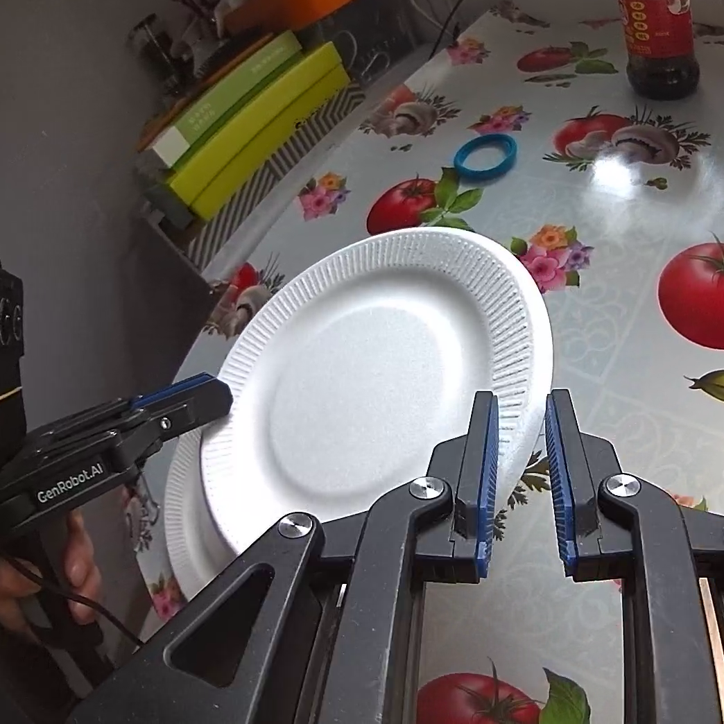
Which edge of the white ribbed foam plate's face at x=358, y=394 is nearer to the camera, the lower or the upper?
Lower.
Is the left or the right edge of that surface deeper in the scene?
Left.
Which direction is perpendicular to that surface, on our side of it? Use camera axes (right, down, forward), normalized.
x=-0.56, y=-0.41, z=-0.72
